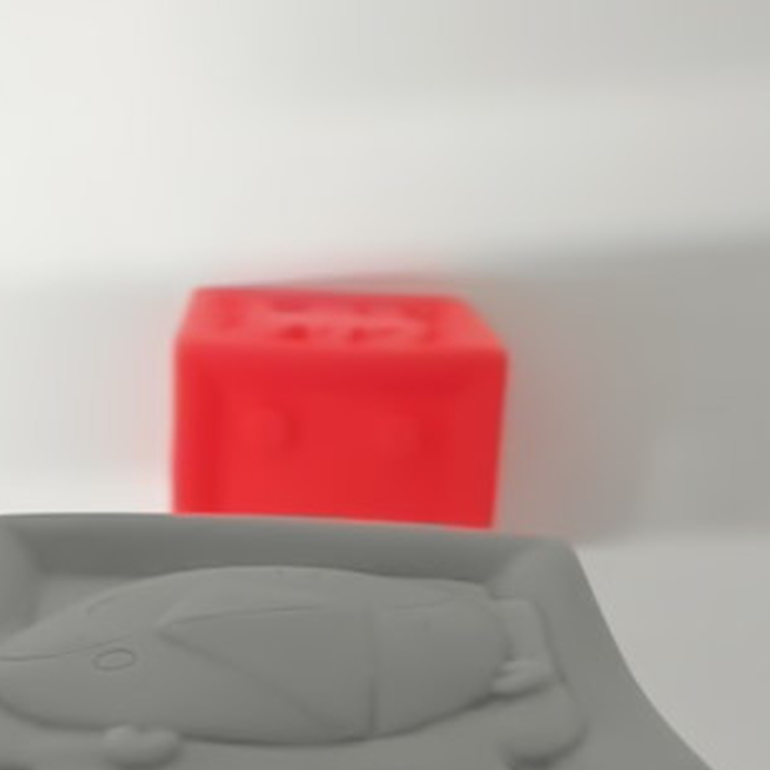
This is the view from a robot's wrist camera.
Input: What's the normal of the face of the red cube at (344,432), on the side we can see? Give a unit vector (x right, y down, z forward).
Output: x=0.06, y=0.18, z=-0.98
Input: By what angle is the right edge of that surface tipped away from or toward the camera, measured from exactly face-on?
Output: 2 deg away.
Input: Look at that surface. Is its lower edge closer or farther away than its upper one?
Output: Farther away.
